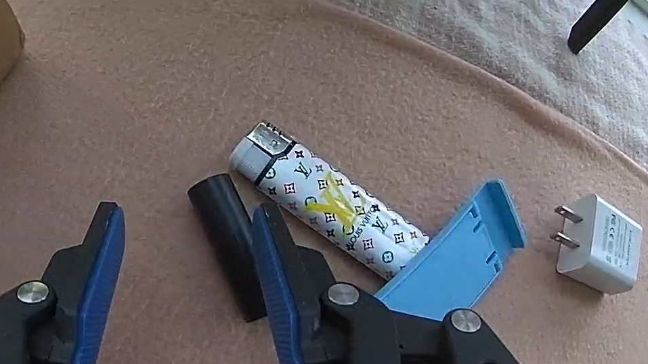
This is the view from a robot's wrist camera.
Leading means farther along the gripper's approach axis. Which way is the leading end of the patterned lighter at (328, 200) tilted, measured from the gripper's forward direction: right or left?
left
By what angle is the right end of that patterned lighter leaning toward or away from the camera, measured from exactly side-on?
away from the camera by 4 degrees
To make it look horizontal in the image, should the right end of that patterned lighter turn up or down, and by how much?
turn it up by 35 degrees
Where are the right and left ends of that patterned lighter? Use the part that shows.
(414, 261) and (241, 139)
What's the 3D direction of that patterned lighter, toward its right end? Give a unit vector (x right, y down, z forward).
(0.82, 0.57, 0.03)
